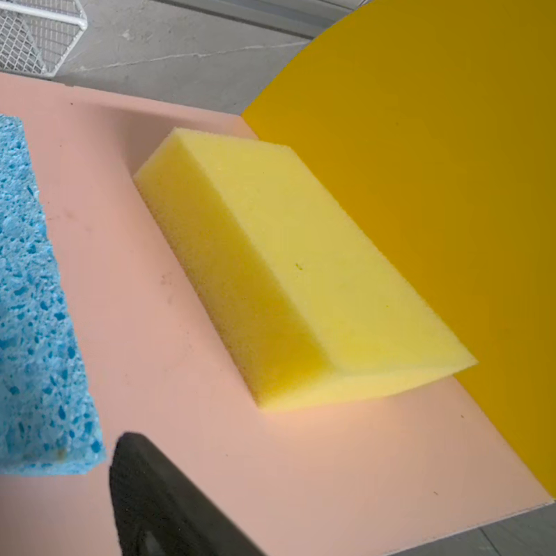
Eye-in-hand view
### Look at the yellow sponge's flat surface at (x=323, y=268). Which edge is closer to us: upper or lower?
Lower.

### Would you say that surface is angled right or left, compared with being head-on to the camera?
Right.

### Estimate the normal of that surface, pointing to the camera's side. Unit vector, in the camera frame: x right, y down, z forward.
(0.68, -0.55, -0.49)

